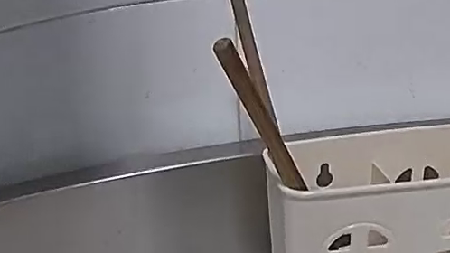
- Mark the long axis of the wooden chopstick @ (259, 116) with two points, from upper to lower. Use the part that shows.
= (219, 38) and (300, 193)
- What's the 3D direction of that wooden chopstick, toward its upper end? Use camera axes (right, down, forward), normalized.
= [-0.42, -0.69, -0.59]
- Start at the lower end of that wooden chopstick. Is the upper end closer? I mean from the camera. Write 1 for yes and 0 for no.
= 1
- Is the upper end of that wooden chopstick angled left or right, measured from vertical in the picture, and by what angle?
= 28 degrees left.
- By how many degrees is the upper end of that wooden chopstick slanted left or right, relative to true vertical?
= 21 degrees left.
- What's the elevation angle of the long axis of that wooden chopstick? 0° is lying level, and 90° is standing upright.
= 62 degrees.
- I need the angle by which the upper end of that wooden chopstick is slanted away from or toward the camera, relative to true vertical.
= 20 degrees toward the camera.
